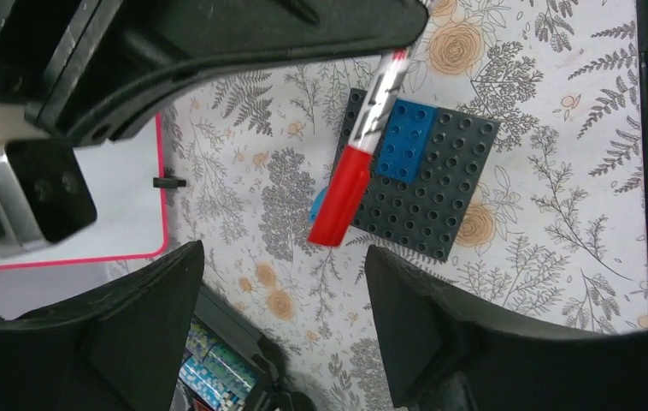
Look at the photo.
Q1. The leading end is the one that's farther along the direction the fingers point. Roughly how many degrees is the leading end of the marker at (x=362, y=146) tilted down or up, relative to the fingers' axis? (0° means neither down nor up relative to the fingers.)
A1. up by 56°

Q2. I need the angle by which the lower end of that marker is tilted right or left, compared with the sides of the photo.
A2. left by 21°

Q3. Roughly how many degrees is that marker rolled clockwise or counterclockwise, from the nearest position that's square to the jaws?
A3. clockwise by 21°

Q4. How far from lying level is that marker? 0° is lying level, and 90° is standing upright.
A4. 9°

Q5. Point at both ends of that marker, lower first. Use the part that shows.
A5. (x=323, y=247) and (x=405, y=33)

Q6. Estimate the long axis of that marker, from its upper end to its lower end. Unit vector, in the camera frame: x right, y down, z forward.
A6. [-0.34, 0.92, 0.22]

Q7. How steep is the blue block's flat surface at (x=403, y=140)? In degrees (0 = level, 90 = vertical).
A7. 1°

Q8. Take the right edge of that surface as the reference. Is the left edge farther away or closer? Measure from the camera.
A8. farther away

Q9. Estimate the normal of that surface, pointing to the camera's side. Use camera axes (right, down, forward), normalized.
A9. [-0.44, 0.24, -0.87]

